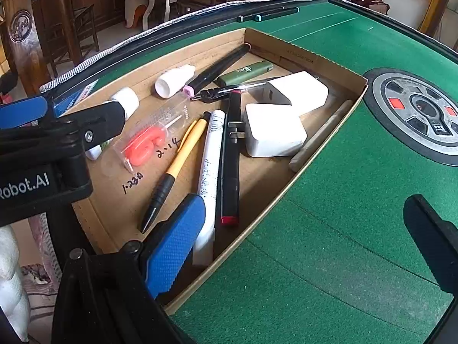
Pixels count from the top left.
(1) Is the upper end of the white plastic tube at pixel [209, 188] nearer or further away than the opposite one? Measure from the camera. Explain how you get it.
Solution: Ends: upper [218, 109]; lower [207, 267]
Axis, lower to upper (right, down, forward): x=0.04, y=-0.85, z=0.53
Result: further away
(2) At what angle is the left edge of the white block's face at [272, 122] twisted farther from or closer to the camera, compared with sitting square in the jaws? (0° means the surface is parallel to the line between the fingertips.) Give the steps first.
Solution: Normal (right, down, forward): x=0.06, y=-0.54, z=-0.84
Line between the fingertips: x=0.95, y=0.03, z=-0.31
Result: closer by 17°
